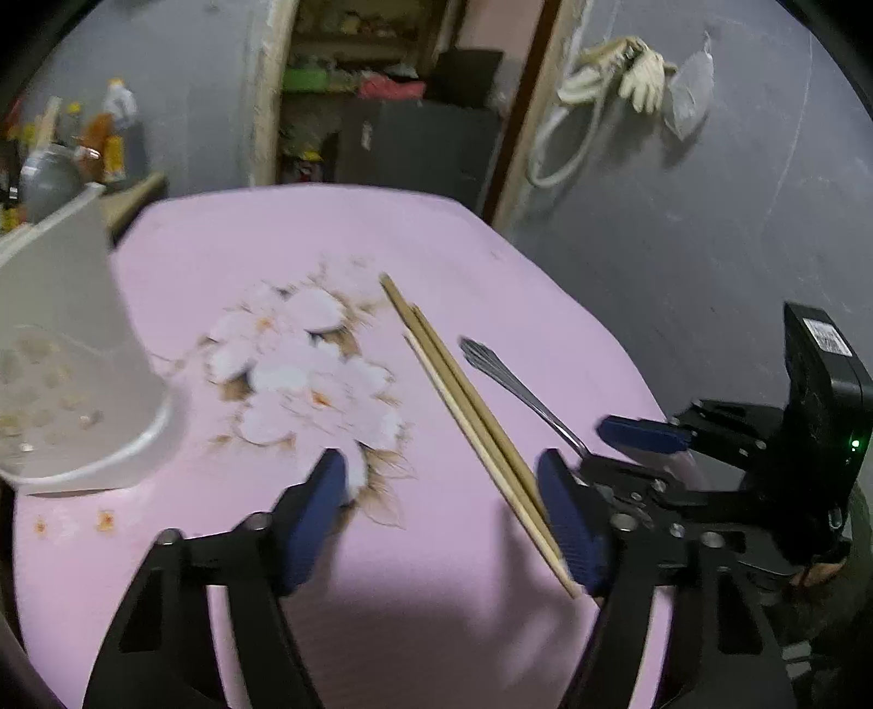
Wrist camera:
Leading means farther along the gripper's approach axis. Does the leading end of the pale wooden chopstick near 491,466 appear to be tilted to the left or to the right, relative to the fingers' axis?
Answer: left
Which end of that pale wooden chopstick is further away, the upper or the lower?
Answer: upper
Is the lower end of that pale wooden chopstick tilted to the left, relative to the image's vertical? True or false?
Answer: false
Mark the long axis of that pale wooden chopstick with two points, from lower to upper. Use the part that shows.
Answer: 577,598 and 405,331
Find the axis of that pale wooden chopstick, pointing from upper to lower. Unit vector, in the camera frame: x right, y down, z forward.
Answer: x=0.45, y=0.66, z=-0.60
